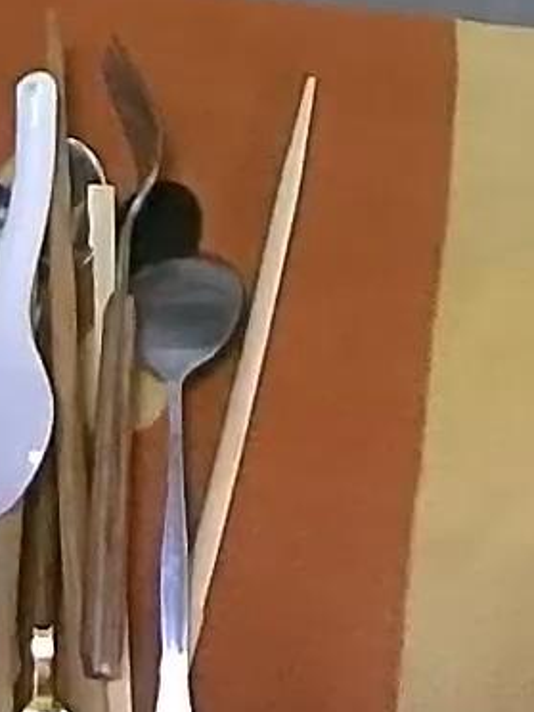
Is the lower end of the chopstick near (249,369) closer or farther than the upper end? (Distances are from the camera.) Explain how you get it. Ends: lower (179,653); upper (311,78)
Axis, upper to lower (right, down, forward): (-0.18, 0.88, -0.44)
Result: Closer
